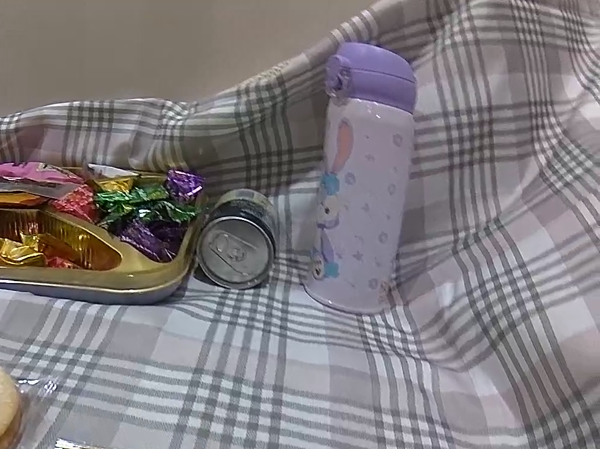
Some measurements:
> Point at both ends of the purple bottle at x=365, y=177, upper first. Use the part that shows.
x=368, y=44 and x=347, y=312
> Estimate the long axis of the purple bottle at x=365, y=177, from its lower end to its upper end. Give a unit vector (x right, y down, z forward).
[0.11, -0.98, -0.19]
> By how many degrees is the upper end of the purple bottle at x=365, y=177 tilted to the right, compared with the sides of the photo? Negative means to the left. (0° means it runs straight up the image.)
4
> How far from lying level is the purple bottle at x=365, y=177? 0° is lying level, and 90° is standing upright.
81°
